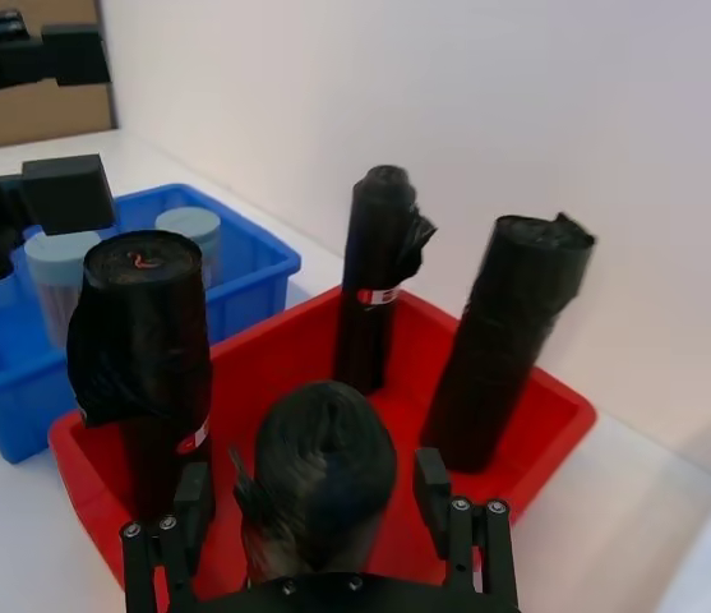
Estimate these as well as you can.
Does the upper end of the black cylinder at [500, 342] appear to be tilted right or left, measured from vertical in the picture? right
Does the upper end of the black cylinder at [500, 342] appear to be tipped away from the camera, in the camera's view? no
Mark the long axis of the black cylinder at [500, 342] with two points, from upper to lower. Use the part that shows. [552, 211] and [448, 468]
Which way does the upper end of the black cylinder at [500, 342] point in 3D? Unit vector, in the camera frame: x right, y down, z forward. [0.15, -0.82, -0.55]
